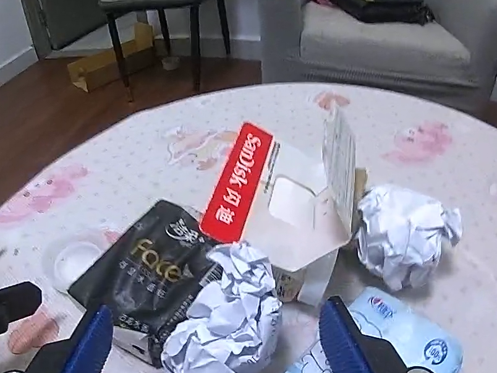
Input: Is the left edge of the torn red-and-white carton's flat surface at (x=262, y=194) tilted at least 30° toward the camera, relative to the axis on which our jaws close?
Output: Nope.
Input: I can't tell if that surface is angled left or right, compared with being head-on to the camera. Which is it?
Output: Right.
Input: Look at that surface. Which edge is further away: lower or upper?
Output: Upper.
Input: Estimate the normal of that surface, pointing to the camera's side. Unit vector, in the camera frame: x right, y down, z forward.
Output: x=0.40, y=-0.57, z=-0.72
